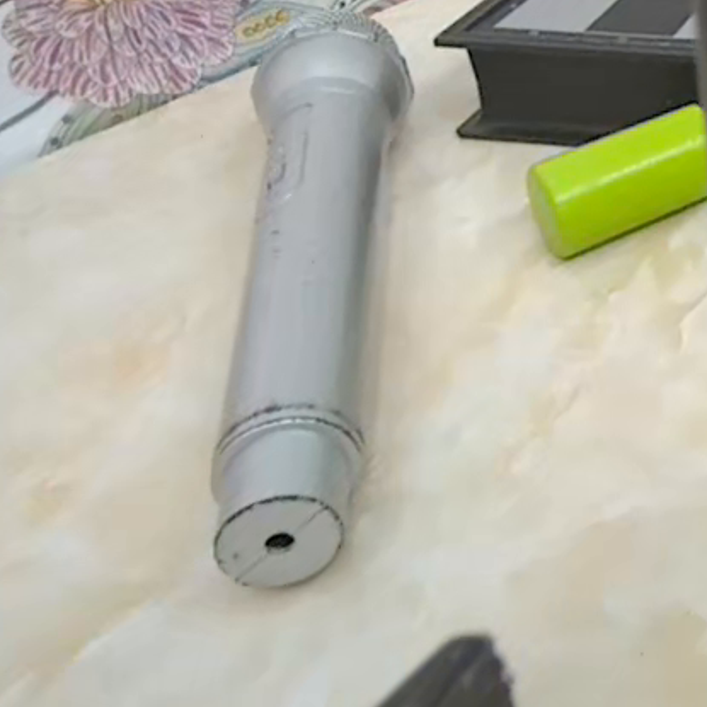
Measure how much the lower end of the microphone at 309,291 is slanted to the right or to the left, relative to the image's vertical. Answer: left by 6°
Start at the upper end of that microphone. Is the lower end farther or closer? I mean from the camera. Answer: closer
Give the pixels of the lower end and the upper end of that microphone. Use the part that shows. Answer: 277,588 and 338,17
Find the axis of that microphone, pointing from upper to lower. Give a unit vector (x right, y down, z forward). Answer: [0.00, 0.63, -0.77]
